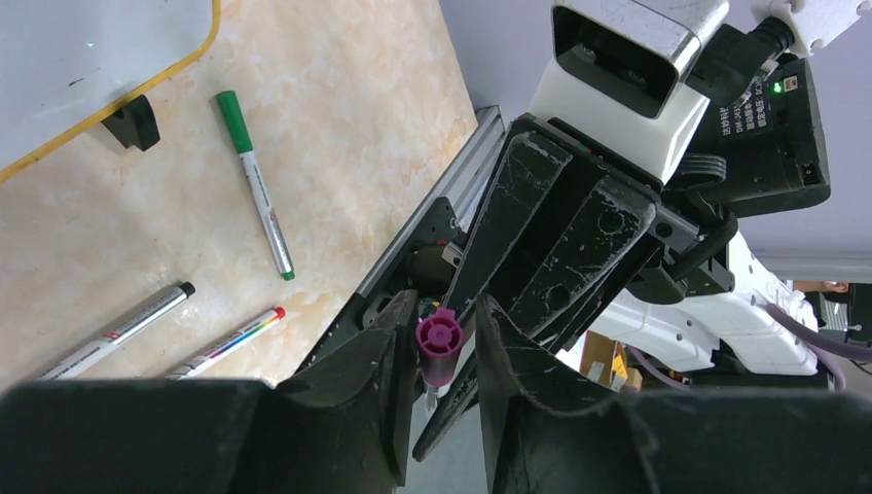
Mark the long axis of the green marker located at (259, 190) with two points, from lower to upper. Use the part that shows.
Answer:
(290, 280) and (225, 91)
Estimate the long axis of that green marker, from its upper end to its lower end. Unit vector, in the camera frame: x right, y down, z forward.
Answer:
(0.20, 0.92, 0.35)
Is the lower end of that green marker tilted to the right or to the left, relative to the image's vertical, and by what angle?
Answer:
19° right
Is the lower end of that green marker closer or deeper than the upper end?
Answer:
Deeper
